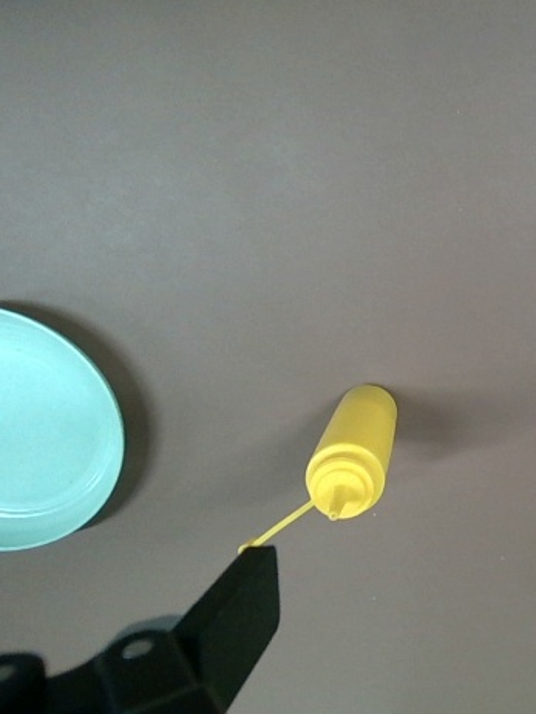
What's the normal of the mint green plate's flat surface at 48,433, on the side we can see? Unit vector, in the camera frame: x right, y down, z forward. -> x=-0.31, y=0.23, z=-0.92
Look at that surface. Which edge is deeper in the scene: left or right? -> The left edge.
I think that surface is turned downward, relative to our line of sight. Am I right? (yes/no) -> Yes.
